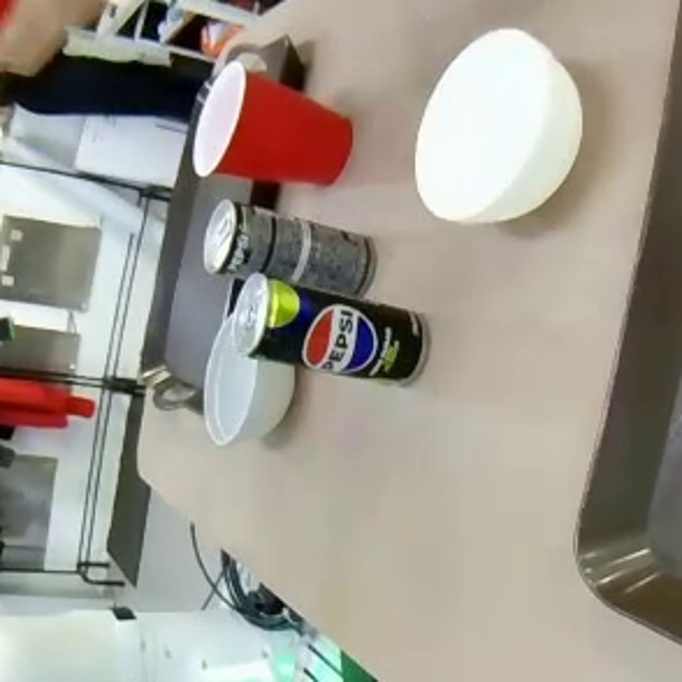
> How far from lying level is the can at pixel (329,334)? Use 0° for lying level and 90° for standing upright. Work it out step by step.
Ends: right (426,355); left (233,314)
Axis, left to right (right, down, forward): [0.88, 0.19, 0.43]
Up: [-0.88, -0.15, -0.46]
Result: 87°.
